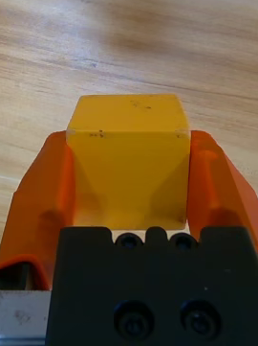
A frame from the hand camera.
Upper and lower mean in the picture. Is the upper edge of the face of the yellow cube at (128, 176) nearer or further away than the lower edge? Nearer.
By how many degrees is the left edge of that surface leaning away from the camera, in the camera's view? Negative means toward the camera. 1
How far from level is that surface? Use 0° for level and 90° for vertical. 3 degrees.
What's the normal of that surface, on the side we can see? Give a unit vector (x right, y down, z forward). x=-0.01, y=0.53, z=-0.85
